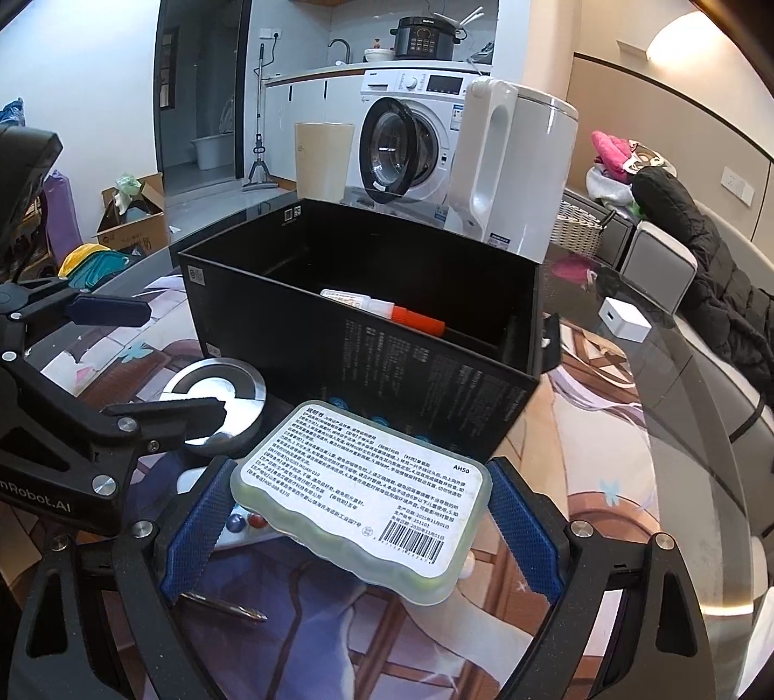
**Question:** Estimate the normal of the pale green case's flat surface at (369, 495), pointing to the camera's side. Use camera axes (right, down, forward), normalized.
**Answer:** [0.04, -0.83, -0.56]

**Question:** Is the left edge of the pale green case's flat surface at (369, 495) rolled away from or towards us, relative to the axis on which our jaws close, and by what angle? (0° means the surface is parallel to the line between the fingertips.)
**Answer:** 0 degrees

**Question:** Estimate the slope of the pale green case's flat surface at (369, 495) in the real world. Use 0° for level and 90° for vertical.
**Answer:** 8 degrees

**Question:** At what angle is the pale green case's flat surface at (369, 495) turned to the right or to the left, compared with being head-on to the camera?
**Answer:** Right by 1 degree

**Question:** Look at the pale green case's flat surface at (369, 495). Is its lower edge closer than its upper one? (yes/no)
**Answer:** Yes

